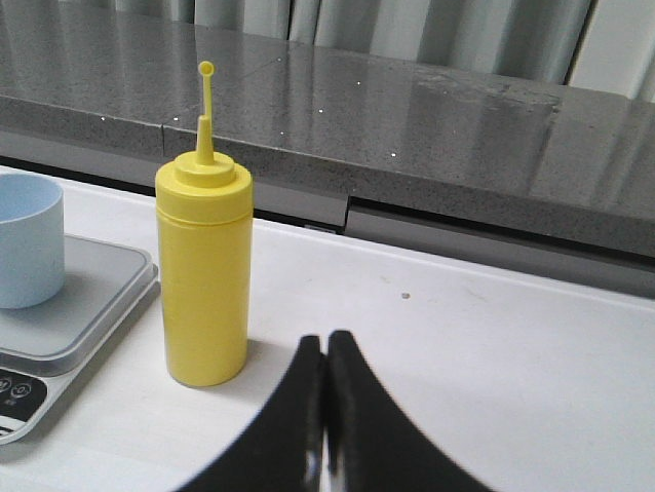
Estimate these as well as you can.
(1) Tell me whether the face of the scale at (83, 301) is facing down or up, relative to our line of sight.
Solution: Up.
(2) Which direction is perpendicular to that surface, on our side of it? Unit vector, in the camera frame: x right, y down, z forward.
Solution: [0.10, -0.83, -0.55]
